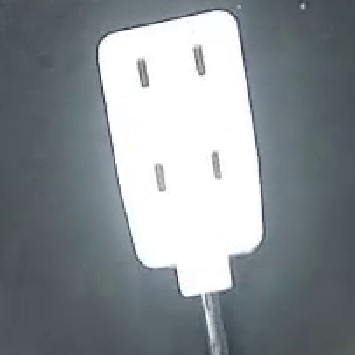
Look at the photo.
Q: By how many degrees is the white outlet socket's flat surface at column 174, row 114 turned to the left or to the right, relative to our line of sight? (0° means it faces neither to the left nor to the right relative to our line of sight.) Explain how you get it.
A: Normal (right, down, forward): [-0.02, -0.03, -1.00]
Result: 1° left
